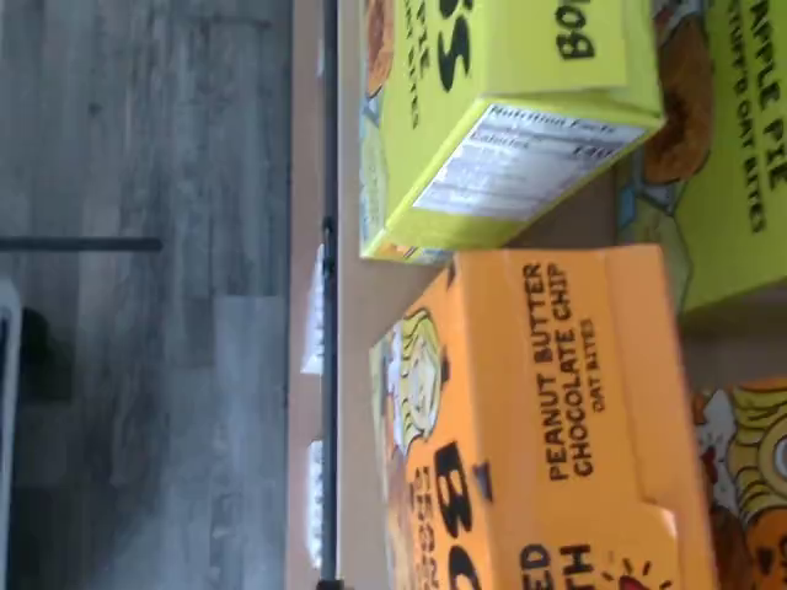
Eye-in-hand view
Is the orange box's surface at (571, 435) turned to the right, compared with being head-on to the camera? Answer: yes
